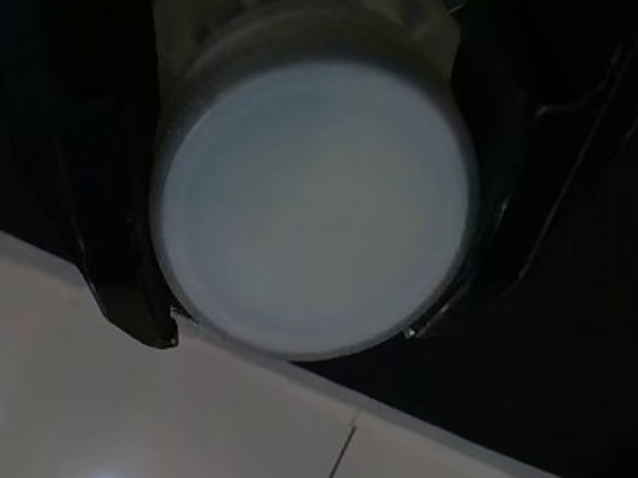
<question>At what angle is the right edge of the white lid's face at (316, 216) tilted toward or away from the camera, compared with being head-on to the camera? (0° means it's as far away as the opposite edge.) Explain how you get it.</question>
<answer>Normal (right, down, forward): (0.11, 0.41, -0.91)
Result: Away from the camera by 7°.</answer>
